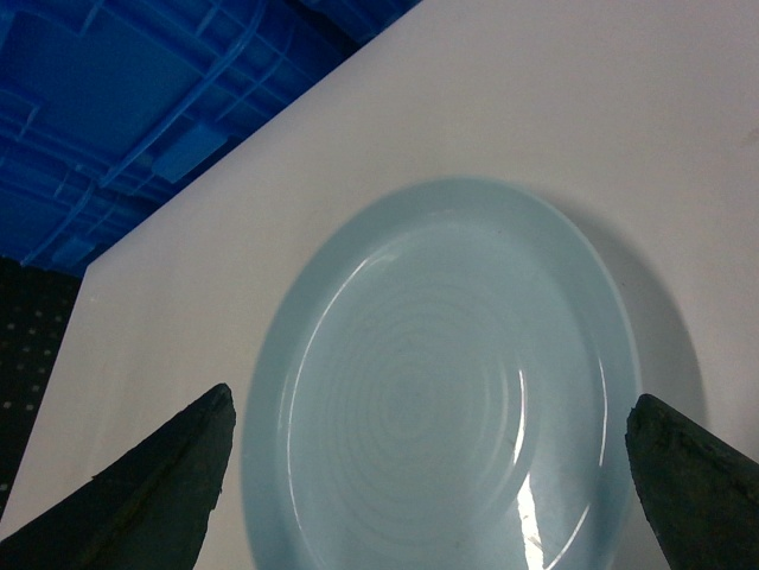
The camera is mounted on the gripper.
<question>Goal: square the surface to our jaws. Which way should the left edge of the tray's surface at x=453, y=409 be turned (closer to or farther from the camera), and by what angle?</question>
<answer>turn it 42° closer to the camera</answer>
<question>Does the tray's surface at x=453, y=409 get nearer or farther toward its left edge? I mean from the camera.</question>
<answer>farther</answer>
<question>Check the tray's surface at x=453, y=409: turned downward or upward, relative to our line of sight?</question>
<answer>up</answer>
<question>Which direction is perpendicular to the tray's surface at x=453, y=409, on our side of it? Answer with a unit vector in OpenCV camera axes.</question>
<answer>(-0.68, -0.32, -0.66)</answer>
